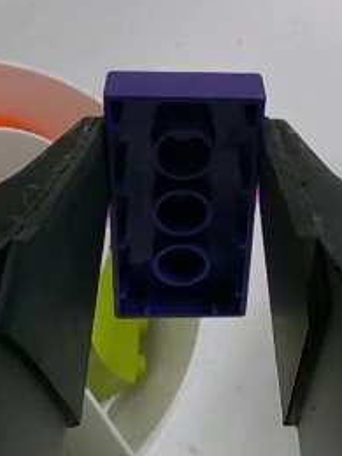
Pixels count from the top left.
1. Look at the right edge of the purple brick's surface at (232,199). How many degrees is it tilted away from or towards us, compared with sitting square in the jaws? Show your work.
Normal (right, down, forward): (-0.01, 0.66, -0.75)
Line between the fingertips: (1.00, 0.00, -0.06)
Result: away by 2°
